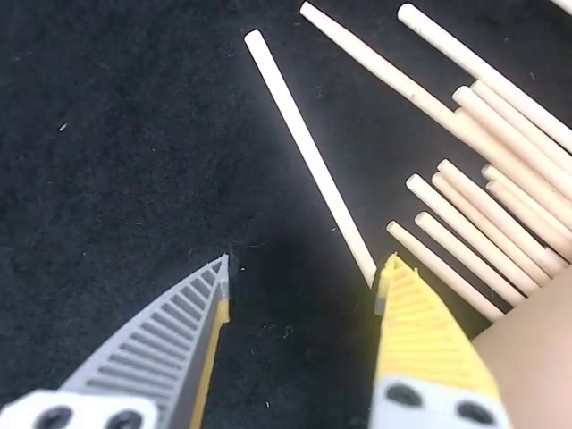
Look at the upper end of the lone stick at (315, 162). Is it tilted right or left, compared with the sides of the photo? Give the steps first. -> Ends: upper (250, 32); lower (375, 284)
Result: left
